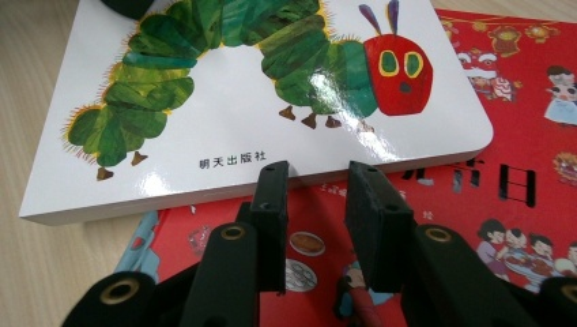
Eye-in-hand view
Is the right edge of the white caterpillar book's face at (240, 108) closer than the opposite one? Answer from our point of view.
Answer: yes
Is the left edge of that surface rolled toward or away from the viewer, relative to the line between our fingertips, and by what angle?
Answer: away from the viewer by 5°
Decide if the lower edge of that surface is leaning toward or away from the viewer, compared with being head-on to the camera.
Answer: toward the viewer
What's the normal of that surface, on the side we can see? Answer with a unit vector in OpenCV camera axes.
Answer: x=-0.08, y=-0.43, z=-0.90
